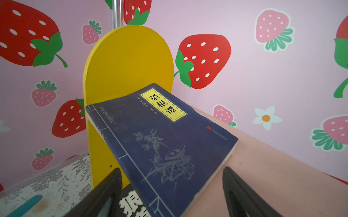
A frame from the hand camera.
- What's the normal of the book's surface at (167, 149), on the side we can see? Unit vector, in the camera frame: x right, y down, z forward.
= [0.11, -0.81, -0.57]
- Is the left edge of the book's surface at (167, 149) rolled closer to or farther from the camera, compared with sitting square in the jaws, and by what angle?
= 6 deg closer
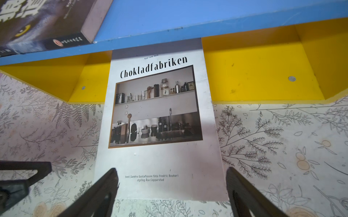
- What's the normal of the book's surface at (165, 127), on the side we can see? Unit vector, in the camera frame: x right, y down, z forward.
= [-0.26, -0.30, -0.92]
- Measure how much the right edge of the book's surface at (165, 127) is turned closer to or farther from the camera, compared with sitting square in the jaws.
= 16 deg closer
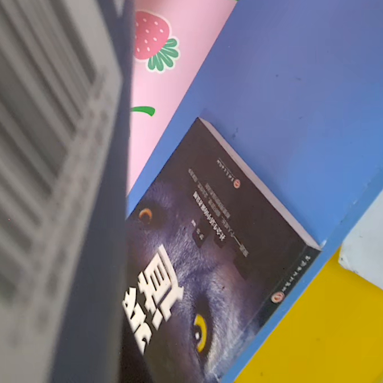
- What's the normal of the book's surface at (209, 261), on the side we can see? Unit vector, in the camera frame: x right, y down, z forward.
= [-0.74, -0.22, -0.63]
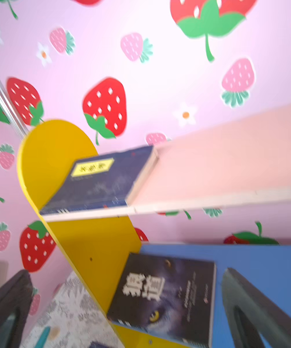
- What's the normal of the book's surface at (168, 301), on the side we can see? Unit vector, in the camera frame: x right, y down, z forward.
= [-0.38, -0.84, -0.40]
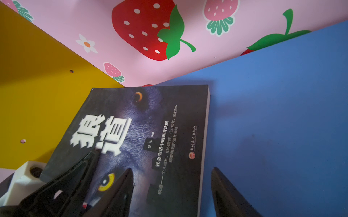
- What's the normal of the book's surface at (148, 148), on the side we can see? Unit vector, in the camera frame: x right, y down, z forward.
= [-0.31, -0.42, -0.85]
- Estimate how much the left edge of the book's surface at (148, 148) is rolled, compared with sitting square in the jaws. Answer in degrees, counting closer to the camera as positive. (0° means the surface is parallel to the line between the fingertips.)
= -20
